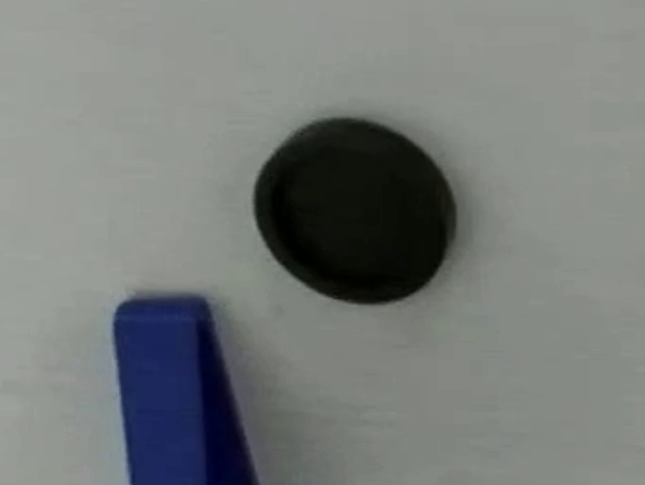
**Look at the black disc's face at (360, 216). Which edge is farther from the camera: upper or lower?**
The lower edge

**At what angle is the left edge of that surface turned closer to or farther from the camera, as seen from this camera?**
Farther from the camera by 21°

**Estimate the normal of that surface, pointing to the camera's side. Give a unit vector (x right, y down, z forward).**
[-0.34, 0.46, -0.82]

